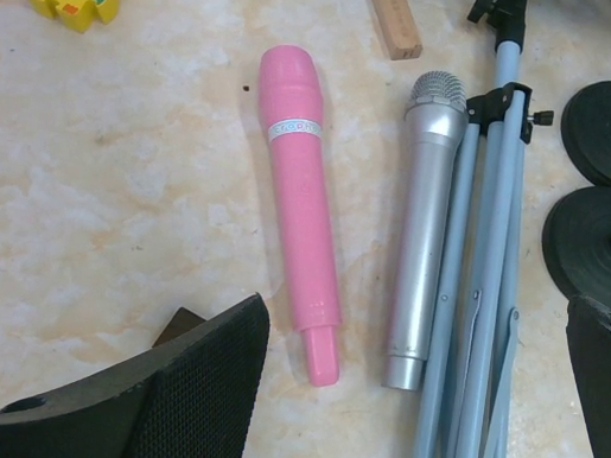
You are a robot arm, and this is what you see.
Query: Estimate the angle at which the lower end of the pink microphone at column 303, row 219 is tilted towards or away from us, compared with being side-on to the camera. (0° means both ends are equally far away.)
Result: 17° towards
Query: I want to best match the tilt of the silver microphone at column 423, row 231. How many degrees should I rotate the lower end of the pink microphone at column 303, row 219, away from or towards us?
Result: 0°
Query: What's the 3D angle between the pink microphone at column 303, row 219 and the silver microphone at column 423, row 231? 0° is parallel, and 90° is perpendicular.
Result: 17°
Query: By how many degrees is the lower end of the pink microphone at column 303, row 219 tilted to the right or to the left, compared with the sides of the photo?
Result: 7° right
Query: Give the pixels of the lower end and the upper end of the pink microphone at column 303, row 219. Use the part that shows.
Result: column 325, row 385 and column 281, row 45
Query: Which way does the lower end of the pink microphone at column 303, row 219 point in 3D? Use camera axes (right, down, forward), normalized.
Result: [0.12, 0.96, -0.25]
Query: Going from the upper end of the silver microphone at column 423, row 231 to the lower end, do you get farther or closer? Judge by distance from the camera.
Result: closer
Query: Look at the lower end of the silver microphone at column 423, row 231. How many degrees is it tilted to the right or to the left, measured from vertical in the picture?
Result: 7° left
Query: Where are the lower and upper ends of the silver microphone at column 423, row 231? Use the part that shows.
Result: column 403, row 389 and column 443, row 71
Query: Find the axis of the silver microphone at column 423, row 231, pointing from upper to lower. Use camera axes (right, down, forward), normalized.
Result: [-0.18, 0.95, -0.26]
